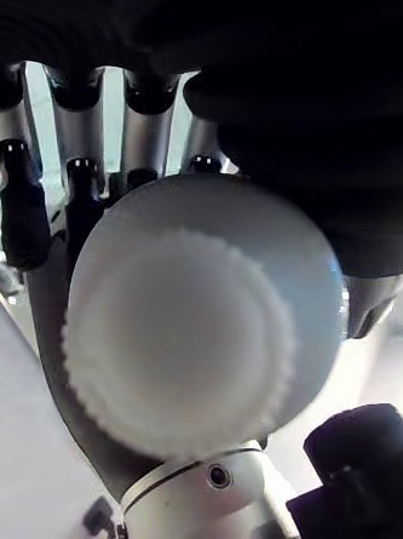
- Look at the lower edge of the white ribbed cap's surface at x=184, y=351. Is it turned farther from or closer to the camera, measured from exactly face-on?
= farther
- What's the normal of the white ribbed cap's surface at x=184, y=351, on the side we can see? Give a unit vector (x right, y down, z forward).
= [0.02, 0.11, -0.99]
